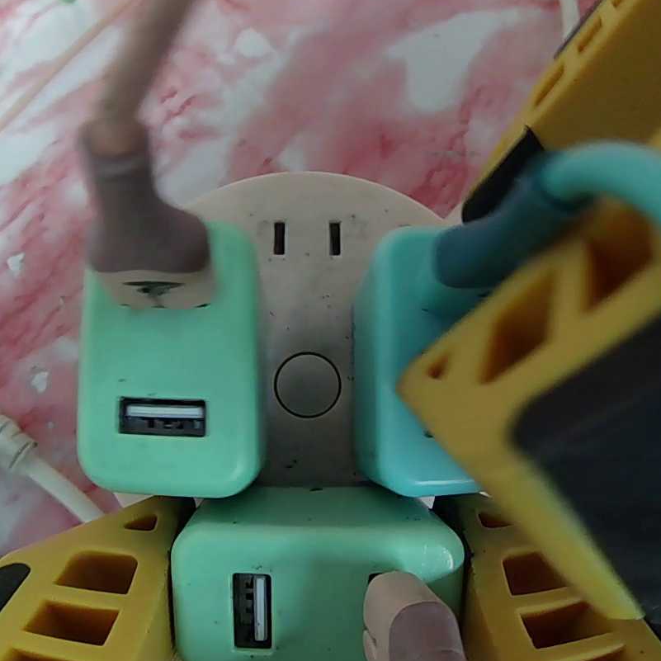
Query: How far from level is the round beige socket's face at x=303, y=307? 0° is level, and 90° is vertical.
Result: 3 deg.
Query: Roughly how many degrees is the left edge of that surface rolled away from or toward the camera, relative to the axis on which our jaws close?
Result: Away by 3 deg.
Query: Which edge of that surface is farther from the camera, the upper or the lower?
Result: Upper.
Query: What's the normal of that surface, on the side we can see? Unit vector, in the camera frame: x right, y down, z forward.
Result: [0.03, -0.19, -0.98]
